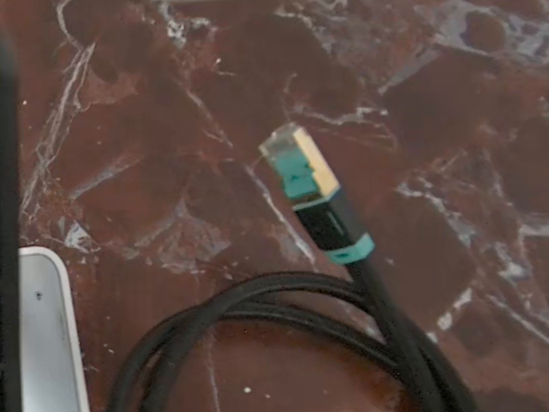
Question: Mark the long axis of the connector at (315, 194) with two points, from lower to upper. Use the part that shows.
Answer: (353, 262) and (278, 129)

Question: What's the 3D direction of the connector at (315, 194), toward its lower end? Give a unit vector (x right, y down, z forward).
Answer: [0.46, 0.86, 0.21]

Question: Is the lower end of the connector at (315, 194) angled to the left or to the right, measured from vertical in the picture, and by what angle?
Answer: right by 29 degrees

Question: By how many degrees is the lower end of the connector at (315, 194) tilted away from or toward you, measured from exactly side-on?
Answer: away by 13 degrees

